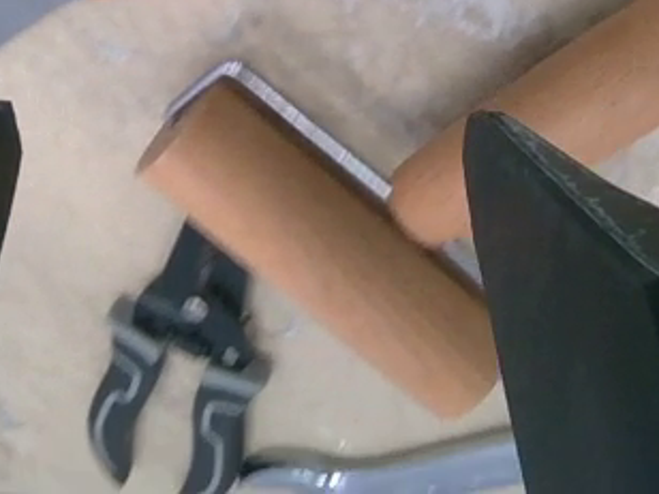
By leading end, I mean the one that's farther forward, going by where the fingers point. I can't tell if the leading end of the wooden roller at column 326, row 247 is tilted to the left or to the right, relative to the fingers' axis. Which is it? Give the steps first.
Ends: left column 178, row 113; right column 487, row 394
Axis, right to left (right, down, forward): (-0.70, -0.61, -0.37)
Fingers: (-0.03, -0.90, 0.44)
Result: Left.

